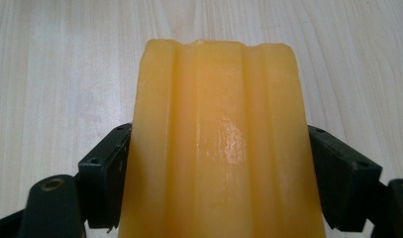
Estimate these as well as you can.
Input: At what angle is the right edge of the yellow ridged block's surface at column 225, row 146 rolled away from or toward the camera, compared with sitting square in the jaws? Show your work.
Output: Normal (right, down, forward): x=0.01, y=-0.29, z=-0.96
Line between the fingertips: x=1.00, y=0.01, z=0.04
Result: toward by 1°
